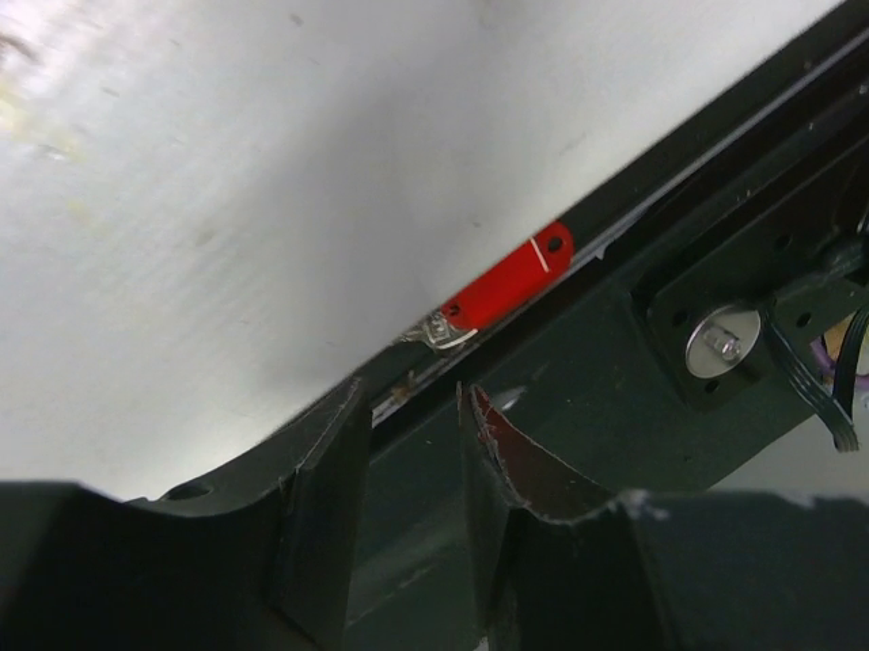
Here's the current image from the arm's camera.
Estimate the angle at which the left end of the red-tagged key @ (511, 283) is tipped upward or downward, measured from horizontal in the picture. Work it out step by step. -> Ends: left (451, 326); right (574, 238)
Result: down by 36 degrees
